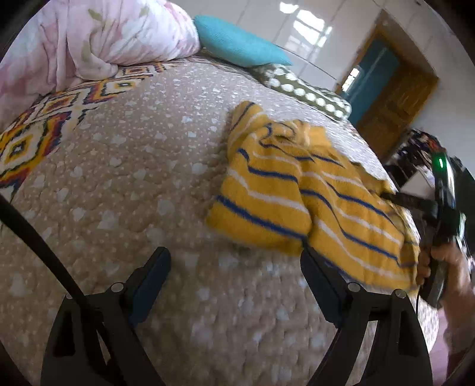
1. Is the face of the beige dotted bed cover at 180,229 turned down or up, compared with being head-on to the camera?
up
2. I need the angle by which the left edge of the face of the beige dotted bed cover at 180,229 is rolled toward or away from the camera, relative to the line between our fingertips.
toward by 21 deg
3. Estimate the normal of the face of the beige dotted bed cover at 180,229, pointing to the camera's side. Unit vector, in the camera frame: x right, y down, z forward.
x=0.37, y=-0.62, z=-0.69
